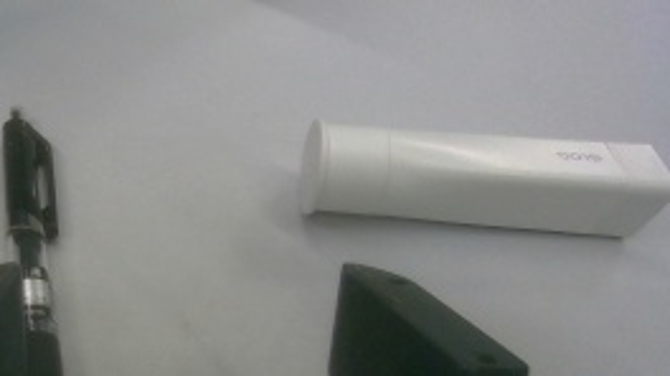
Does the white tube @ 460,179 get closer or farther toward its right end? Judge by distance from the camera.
farther

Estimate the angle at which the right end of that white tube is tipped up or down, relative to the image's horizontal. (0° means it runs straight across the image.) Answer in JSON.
{"direction": "down", "degrees": 5}

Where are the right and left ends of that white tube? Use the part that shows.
669,197 and 303,165

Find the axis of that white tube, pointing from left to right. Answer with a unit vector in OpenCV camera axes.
[0.95, 0.11, 0.29]

